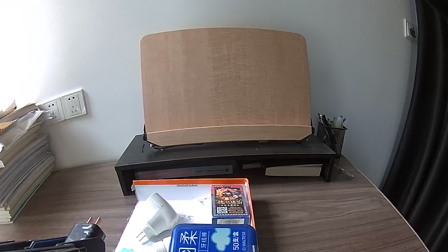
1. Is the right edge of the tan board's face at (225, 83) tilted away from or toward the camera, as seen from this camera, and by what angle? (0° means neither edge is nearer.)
5 deg away.
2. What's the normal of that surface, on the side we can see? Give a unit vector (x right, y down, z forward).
(0.08, 0.03, -1.00)
